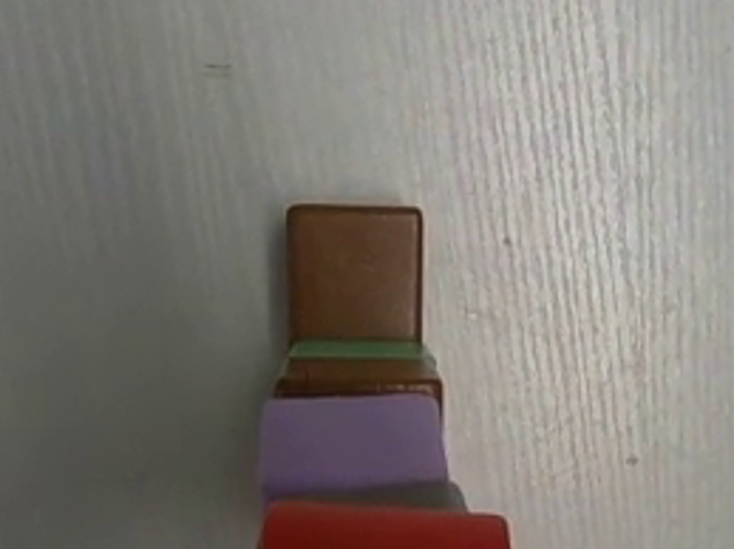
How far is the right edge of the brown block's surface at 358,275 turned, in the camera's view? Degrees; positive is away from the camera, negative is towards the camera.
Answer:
0
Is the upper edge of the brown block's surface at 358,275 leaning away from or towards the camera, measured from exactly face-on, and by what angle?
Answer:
Towards the camera by 2 degrees
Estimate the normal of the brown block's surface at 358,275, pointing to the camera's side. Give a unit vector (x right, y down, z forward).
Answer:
(0.01, 0.03, -1.00)
